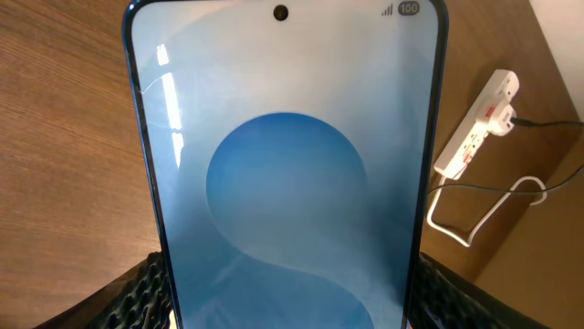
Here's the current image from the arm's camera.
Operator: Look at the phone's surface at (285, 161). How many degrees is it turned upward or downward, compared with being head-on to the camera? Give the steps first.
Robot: Normal (right, down, forward): x=0.01, y=0.29, z=-0.96
Result: down by 16 degrees
